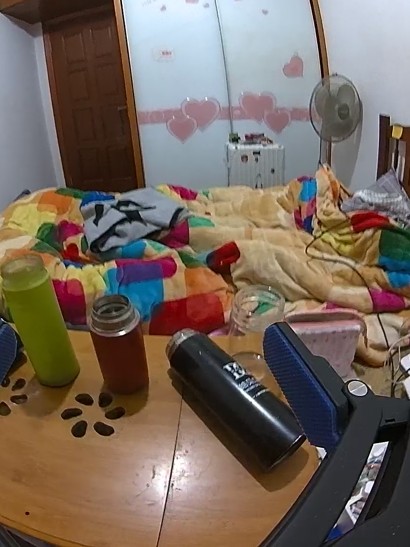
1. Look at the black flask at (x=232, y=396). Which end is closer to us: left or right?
Right
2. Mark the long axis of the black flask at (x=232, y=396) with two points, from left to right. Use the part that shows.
(x=172, y=336) and (x=291, y=454)
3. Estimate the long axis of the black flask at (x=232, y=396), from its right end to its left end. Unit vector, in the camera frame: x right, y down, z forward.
(-0.60, -0.39, 0.69)
